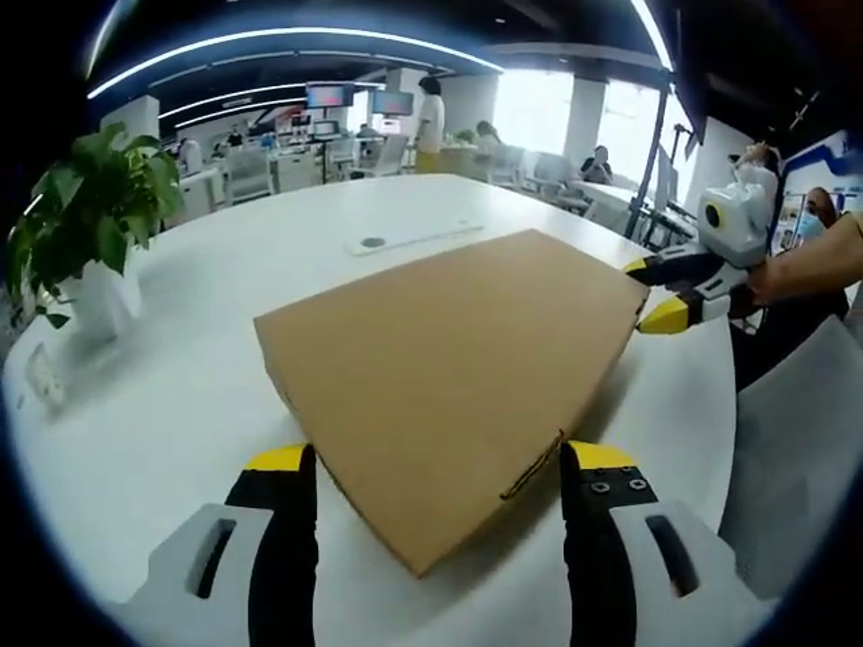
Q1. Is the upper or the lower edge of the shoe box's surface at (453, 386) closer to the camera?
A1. Lower.

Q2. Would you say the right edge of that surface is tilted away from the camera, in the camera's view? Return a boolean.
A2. True

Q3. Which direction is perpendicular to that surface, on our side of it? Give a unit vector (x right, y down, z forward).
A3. [0.09, -0.77, -0.63]

